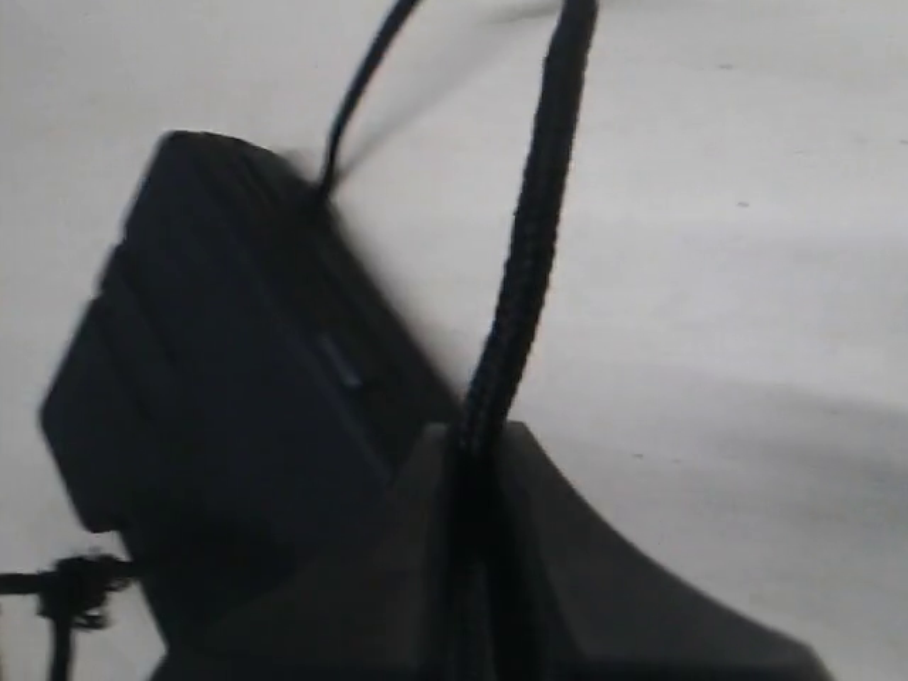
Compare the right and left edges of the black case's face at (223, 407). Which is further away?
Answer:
the left edge
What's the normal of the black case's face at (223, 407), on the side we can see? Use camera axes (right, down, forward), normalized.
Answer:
(-0.61, 0.04, -0.79)
